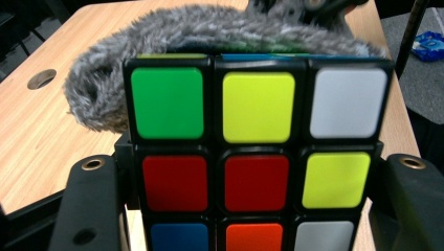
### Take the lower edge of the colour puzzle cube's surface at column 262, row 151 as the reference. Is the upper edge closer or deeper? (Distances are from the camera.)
closer

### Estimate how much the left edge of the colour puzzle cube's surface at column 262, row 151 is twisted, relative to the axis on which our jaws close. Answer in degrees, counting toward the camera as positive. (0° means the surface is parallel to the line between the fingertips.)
-1

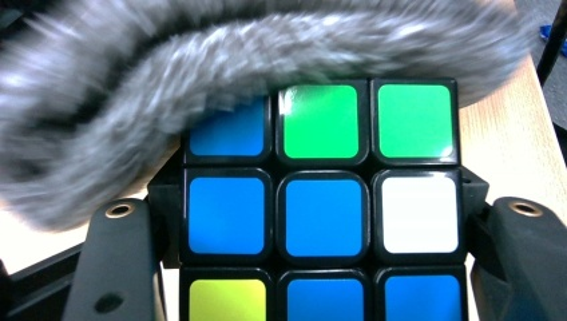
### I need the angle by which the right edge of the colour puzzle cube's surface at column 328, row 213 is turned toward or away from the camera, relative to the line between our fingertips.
toward the camera by 1 deg

